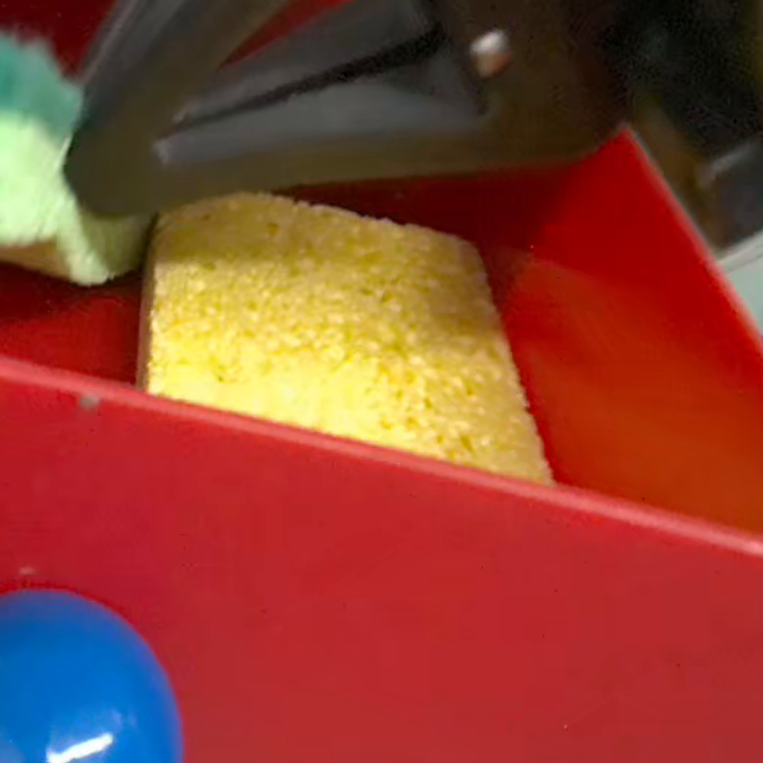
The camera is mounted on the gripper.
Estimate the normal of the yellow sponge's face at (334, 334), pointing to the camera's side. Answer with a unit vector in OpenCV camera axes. [0.39, -0.73, -0.57]
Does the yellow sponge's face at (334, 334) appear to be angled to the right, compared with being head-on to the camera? yes
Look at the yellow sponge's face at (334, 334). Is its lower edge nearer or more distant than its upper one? nearer
